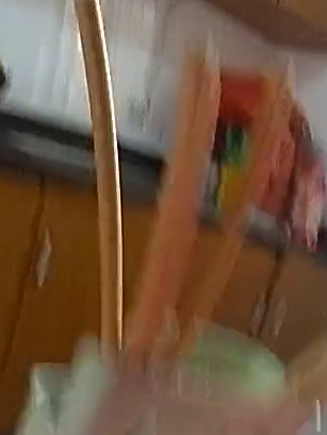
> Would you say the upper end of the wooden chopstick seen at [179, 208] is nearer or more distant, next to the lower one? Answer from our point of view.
nearer
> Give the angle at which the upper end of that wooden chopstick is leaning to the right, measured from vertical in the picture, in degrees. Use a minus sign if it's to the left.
13
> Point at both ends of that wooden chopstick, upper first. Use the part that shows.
[206, 53] and [136, 361]
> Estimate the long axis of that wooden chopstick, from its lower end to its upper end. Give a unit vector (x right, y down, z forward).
(0.23, -0.80, -0.55)
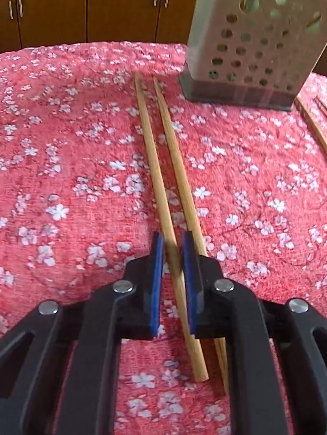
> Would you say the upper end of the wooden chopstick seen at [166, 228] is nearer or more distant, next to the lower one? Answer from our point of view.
more distant
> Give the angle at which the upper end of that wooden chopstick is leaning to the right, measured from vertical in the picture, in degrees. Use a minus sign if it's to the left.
-12
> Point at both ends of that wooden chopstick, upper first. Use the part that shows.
[136, 72] and [200, 381]
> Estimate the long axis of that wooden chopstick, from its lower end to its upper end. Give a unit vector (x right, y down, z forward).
(-0.18, -0.88, 0.43)
